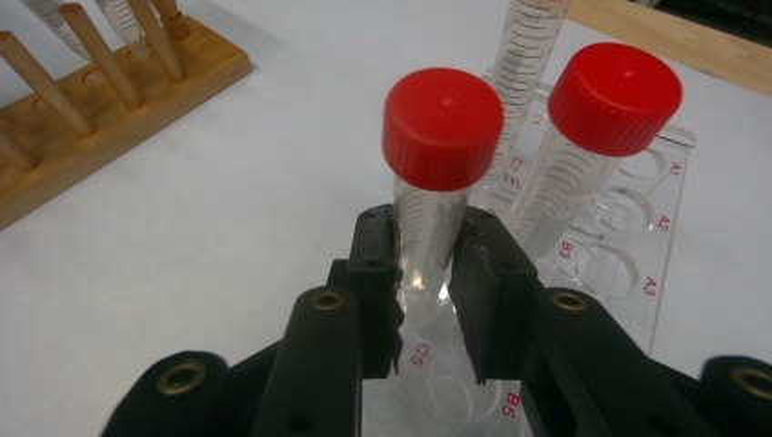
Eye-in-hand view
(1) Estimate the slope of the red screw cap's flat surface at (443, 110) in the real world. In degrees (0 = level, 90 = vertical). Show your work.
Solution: Normal (right, down, forward): (-0.01, -0.46, -0.89)
Up: (0.00, -0.53, -0.85)
Result: 5 deg.
